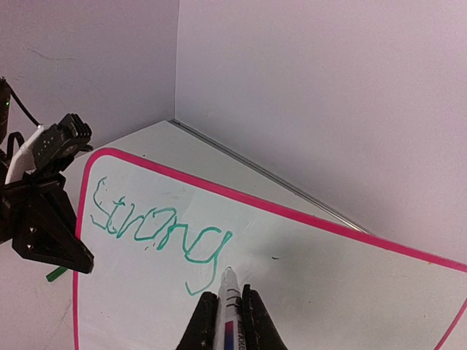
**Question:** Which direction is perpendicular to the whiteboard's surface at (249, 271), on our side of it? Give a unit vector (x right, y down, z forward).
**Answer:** x=-0.16, y=-0.01, z=-0.99

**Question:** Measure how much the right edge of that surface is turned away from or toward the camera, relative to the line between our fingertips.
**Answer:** toward by 10 deg

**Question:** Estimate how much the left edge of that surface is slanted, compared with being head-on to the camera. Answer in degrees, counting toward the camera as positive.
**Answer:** -6

